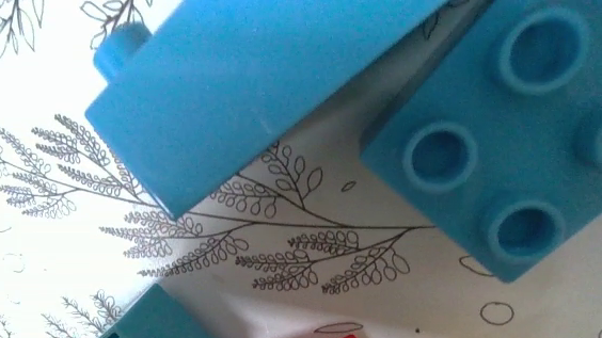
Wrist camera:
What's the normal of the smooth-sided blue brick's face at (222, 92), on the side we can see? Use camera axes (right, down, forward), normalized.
(-0.12, 0.21, -0.97)

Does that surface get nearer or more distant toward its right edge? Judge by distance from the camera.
nearer

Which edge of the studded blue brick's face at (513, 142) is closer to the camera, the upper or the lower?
upper

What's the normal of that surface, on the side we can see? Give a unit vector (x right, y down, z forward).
(-0.09, 0.20, -0.98)

